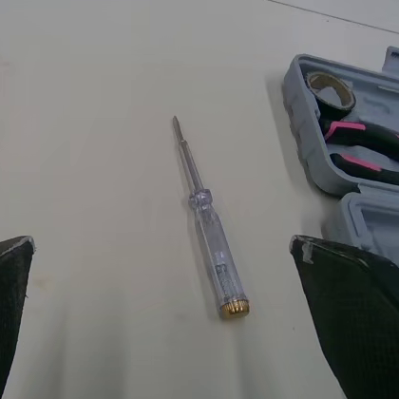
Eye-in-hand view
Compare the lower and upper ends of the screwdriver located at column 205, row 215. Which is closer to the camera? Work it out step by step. Ends: lower column 237, row 317; upper column 174, row 117
Axis, upper to lower (right, down, forward): (0.27, 0.85, -0.45)
Result: Lower
